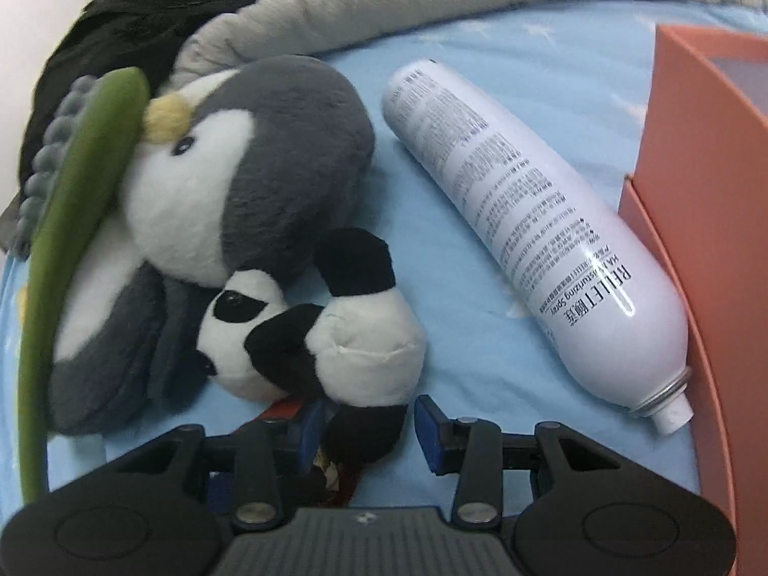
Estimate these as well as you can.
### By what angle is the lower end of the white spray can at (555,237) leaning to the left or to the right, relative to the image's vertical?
right by 38°

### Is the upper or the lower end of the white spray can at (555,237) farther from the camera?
upper

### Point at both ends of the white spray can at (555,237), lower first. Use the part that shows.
(676,430) and (395,73)

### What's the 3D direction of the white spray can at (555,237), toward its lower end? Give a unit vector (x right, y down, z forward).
[0.42, 0.78, -0.46]

